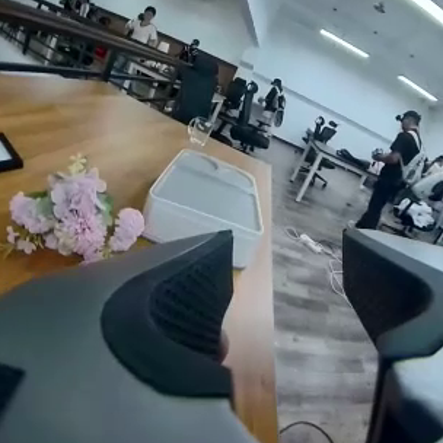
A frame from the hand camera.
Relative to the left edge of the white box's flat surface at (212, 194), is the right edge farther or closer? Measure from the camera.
farther

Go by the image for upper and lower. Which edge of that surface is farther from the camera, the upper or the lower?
the upper edge

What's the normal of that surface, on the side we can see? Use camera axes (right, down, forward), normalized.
(0.35, -0.74, -0.57)

